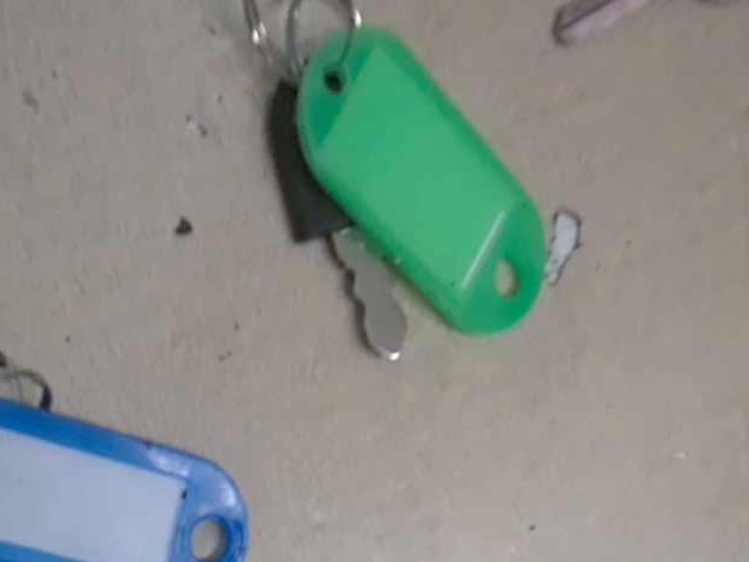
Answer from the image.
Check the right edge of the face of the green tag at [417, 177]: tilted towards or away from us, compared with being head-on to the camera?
away from us
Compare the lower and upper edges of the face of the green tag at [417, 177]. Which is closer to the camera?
the lower edge
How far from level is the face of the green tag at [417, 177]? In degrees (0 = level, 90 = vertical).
1°
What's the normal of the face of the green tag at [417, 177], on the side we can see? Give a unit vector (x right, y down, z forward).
[0.41, -0.29, -0.86]
